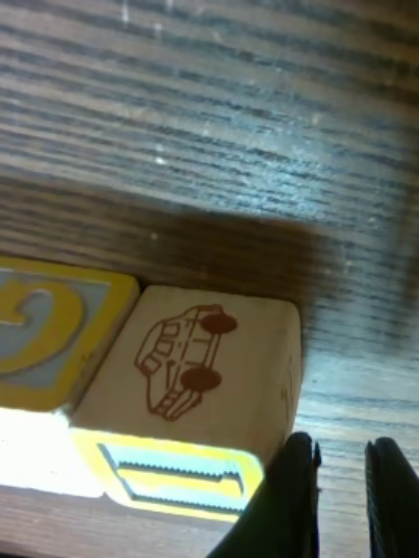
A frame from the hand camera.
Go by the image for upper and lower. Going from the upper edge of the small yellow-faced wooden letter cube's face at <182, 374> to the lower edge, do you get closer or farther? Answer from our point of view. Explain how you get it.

Normal (right, down, forward): x=-0.16, y=-0.64, z=-0.75
Result: closer

